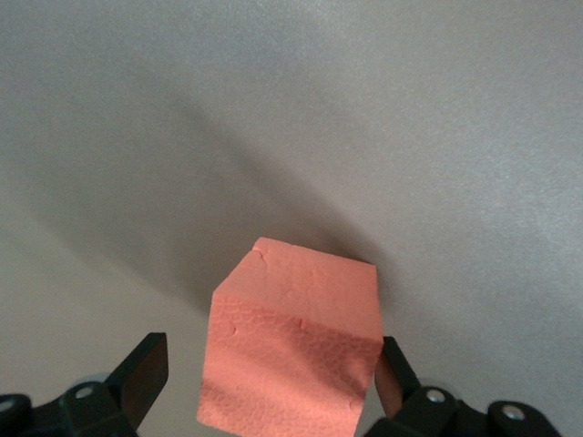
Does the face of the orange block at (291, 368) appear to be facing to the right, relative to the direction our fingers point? Nope
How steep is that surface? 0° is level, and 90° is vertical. 1°
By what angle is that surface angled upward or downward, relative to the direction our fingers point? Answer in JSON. {"direction": "down", "degrees": 9}
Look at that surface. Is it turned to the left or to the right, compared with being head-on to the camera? Left
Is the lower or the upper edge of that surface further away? Lower
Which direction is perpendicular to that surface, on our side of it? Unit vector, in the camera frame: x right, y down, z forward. x=-0.18, y=0.23, z=-0.96
